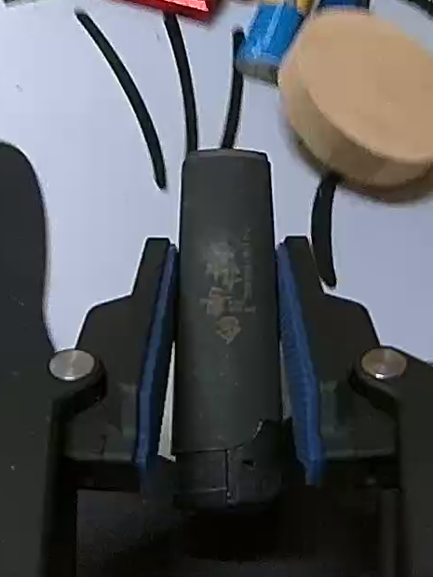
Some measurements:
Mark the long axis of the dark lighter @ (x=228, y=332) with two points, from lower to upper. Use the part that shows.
(x=228, y=512) and (x=227, y=149)
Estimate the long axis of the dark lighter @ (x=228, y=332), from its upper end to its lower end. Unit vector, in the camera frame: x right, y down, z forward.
[-0.01, 0.94, -0.33]
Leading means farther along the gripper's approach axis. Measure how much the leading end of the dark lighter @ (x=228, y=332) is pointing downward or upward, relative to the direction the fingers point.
38° upward.
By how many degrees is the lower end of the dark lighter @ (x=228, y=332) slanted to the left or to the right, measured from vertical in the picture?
0°.
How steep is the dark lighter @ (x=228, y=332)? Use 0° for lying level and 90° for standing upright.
3°.
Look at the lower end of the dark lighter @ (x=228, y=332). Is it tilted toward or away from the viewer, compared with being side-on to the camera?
Toward the viewer.
